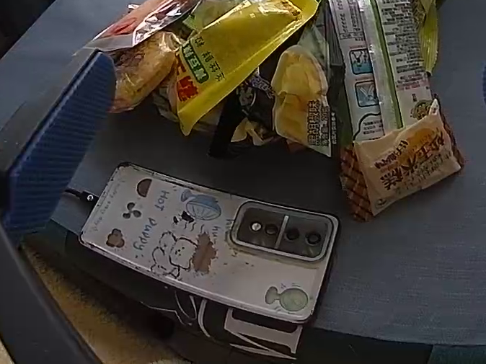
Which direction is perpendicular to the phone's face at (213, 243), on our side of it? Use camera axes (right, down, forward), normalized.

(-0.21, -0.42, -0.89)

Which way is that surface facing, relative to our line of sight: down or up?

Up.

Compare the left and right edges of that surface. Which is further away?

Left.

